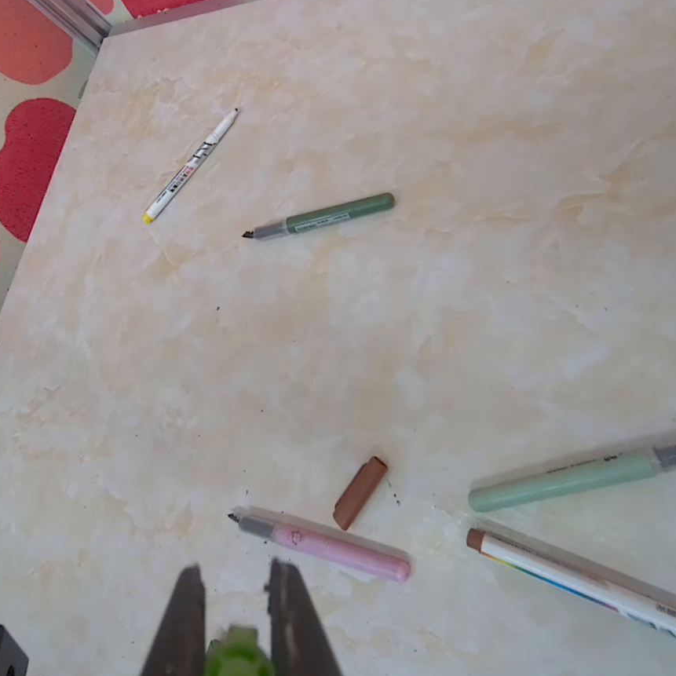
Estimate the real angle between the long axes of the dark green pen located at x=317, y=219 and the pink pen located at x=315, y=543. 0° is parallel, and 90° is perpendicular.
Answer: 7 degrees
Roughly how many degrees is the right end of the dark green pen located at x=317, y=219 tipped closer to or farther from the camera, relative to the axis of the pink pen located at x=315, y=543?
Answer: farther from the camera by 2 degrees
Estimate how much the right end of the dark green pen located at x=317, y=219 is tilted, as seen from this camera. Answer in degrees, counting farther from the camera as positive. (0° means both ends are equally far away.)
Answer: -26
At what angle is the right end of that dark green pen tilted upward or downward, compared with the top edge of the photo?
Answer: upward by 14 degrees
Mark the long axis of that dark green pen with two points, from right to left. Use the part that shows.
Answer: x=394, y=199 and x=243, y=237
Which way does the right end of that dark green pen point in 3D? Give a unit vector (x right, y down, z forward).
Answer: (0.90, -0.09, -0.43)
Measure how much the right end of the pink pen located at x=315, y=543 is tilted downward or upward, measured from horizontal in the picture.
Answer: downward by 18 degrees
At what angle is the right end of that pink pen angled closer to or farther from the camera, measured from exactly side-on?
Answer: closer to the camera by 27 degrees
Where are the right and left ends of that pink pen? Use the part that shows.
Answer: x=409, y=573 and x=228, y=516
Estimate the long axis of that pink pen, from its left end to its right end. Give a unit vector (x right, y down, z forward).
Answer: (0.90, 0.03, -0.44)
